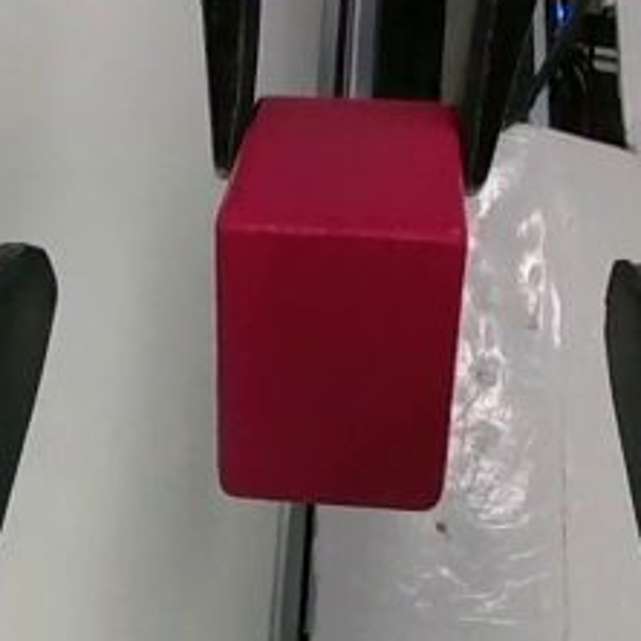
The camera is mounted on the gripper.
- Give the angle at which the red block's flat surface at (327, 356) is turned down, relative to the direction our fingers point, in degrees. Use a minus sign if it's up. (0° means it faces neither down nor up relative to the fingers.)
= -26
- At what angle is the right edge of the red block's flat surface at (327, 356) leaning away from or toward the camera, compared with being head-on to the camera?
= toward by 4°
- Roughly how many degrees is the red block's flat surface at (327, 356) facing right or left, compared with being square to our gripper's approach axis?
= left by 1°
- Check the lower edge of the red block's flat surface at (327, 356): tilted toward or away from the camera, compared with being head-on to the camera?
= away
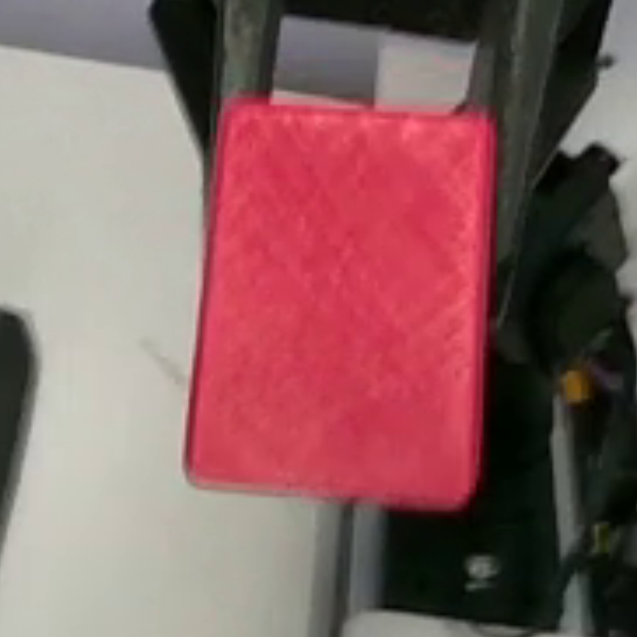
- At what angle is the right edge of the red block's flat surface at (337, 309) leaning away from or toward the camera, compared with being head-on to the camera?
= toward by 3°
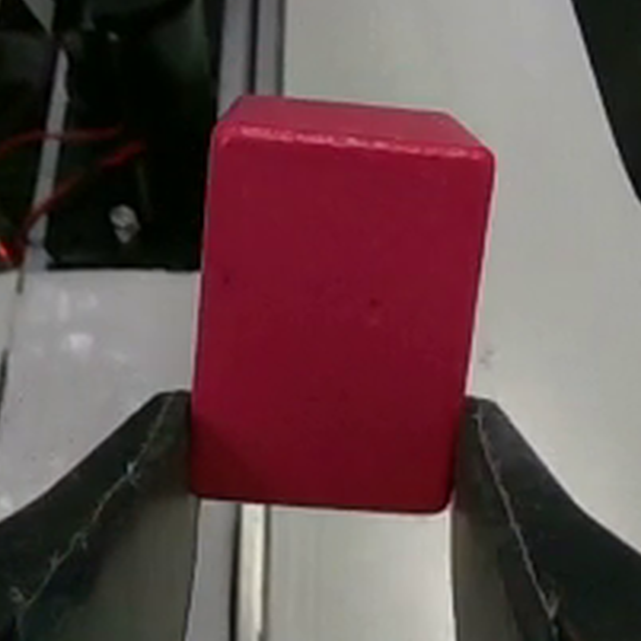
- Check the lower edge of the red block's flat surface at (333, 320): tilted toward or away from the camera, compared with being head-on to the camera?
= away
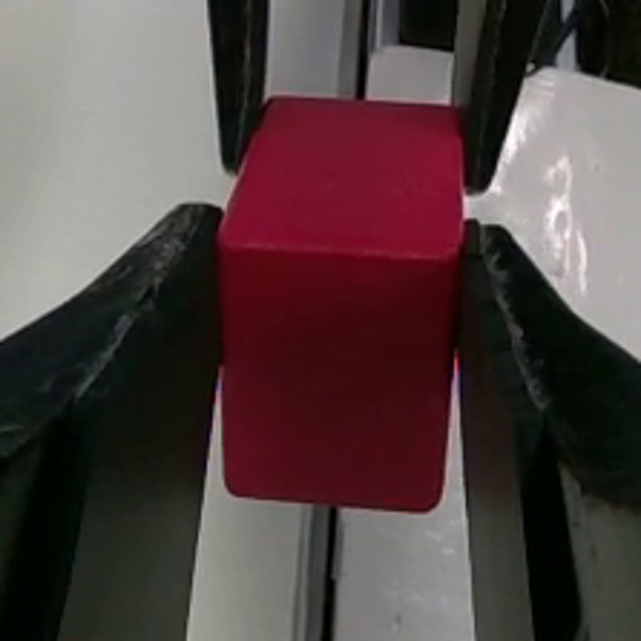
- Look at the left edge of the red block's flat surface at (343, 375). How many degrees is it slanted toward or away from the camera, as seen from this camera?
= away by 7°
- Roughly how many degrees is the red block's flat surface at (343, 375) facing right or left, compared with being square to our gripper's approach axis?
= left by 3°
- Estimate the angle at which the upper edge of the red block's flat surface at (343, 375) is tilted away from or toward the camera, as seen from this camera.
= toward by 43°
